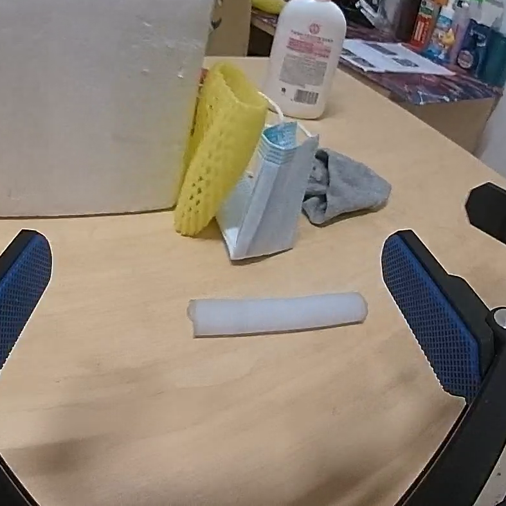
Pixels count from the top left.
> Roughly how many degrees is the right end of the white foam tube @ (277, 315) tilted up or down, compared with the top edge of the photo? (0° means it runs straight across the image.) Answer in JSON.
{"direction": "up", "degrees": 5}
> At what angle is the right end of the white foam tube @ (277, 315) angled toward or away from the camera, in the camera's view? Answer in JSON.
{"direction": "away", "degrees": 17}
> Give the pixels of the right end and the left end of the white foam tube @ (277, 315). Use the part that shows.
(367, 304) and (188, 320)
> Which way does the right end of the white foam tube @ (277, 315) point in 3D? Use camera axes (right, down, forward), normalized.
[0.97, -0.03, 0.23]
